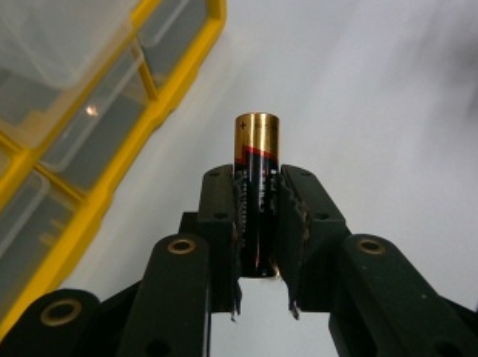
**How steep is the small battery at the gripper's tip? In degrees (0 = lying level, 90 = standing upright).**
17 deg.

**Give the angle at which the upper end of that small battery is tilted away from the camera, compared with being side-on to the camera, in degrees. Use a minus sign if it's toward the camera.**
3

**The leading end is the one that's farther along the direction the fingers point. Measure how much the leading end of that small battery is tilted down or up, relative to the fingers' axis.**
Up by 68 deg.

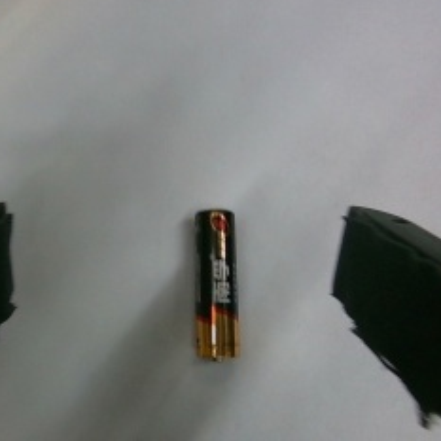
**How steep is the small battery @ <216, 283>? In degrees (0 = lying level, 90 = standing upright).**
2 deg.

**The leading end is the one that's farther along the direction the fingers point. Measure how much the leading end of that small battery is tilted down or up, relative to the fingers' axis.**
Up by 60 deg.

